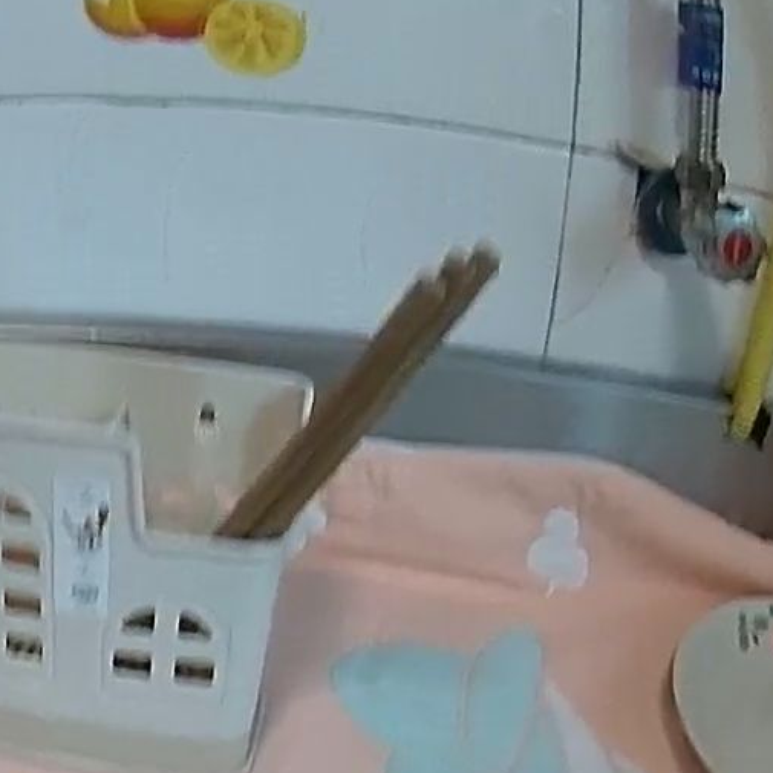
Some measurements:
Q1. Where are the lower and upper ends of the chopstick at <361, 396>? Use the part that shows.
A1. <229, 547> and <486, 242>

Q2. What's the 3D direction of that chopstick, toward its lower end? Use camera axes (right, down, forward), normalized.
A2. x=-0.51, y=0.58, z=0.64

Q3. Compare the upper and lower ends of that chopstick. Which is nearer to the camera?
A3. The upper end

